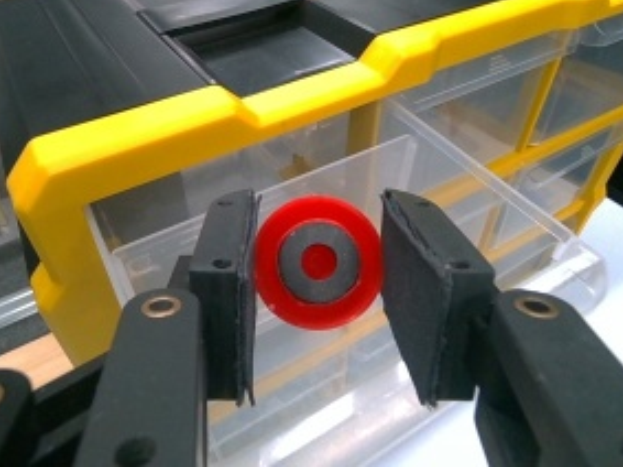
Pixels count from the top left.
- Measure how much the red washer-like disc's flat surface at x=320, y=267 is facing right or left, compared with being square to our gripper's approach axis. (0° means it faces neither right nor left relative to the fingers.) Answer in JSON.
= {"direction": "right", "degrees": 2}
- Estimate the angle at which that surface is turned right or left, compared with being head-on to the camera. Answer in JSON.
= {"direction": "right", "degrees": 7}
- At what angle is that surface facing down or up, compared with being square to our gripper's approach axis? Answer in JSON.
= {"direction": "up", "degrees": 27}
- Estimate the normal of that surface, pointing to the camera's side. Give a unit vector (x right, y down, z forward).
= (0.11, -0.10, -0.99)
